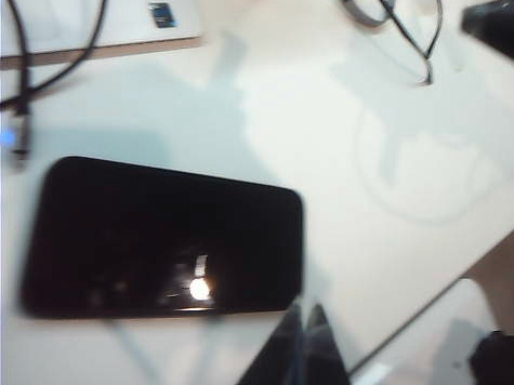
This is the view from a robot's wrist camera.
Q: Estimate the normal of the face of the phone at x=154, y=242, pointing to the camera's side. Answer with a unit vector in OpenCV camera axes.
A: [0.52, -0.20, -0.83]
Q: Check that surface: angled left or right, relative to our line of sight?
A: right
